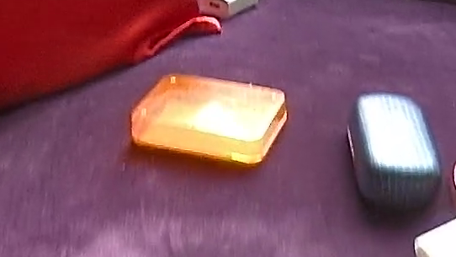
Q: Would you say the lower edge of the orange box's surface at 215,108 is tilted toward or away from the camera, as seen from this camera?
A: Toward the camera
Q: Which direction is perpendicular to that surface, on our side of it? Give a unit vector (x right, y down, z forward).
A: x=-0.04, y=-0.79, z=-0.61
